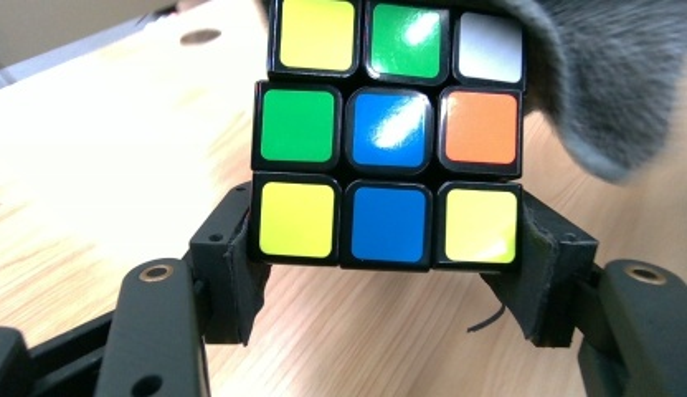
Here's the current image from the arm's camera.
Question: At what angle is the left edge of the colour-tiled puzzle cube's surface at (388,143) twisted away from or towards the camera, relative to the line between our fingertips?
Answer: 1° towards

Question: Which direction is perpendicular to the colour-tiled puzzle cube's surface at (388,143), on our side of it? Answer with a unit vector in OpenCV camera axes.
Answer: (0.03, 0.01, -1.00)

